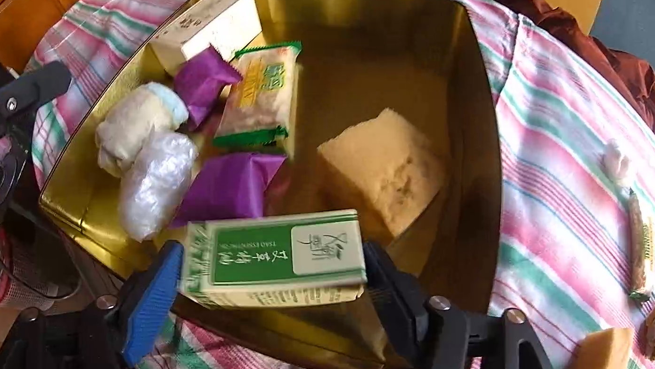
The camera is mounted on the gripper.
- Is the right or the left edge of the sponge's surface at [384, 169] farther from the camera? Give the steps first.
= Normal (right, down, forward): [0.18, -0.50, -0.85]
Result: The right edge
